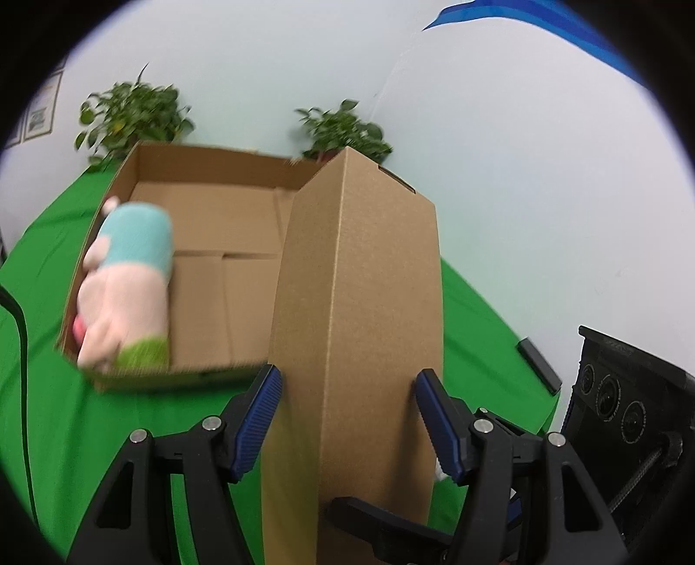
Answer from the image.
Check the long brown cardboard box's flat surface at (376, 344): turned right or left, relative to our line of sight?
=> Right
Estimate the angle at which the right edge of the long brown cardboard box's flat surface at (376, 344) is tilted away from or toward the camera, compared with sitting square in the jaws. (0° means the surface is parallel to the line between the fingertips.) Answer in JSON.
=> {"direction": "away", "degrees": 30}
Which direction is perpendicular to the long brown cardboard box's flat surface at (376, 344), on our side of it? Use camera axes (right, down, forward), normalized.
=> [0.50, -0.27, -0.82]
